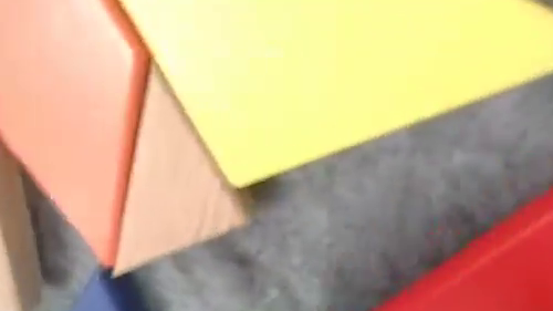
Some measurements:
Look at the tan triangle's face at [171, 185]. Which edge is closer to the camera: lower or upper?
Upper.

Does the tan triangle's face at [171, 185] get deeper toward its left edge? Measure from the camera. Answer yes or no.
Yes.

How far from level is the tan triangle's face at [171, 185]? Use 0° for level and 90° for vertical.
3°.

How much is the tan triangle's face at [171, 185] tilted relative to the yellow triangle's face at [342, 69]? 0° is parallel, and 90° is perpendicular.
2°.

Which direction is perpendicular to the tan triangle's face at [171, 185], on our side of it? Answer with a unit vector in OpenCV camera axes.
(-0.18, 0.37, -0.91)

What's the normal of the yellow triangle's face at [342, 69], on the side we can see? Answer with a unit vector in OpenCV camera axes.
(-0.19, 0.40, -0.90)

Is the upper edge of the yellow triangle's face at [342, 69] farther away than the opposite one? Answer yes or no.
No.

